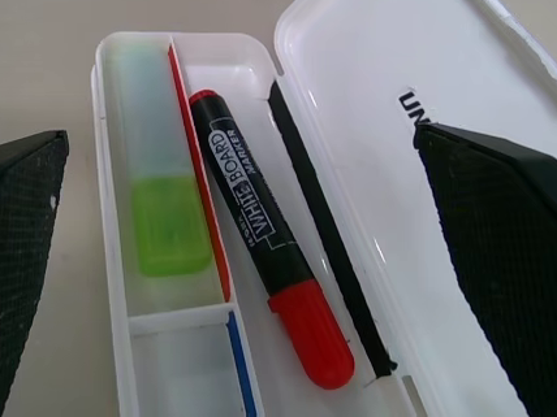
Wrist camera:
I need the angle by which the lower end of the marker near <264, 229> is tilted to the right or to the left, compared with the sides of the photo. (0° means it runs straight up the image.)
25° right

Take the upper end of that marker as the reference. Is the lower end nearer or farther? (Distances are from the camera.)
nearer

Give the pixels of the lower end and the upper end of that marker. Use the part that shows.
<339, 387> and <198, 91>

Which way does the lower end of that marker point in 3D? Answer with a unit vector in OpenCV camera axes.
(0.42, 0.84, -0.34)

